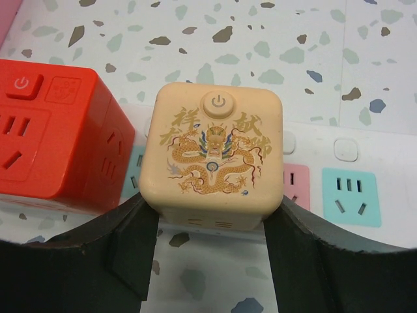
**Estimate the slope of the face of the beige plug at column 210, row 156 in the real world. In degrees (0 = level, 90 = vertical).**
1°.

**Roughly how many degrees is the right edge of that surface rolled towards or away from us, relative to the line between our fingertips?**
0°.

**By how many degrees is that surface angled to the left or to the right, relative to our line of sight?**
Left by 1°.

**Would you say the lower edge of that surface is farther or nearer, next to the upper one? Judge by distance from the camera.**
Nearer.

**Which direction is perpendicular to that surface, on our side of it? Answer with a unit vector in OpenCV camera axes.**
x=-0.02, y=-0.37, z=-0.93

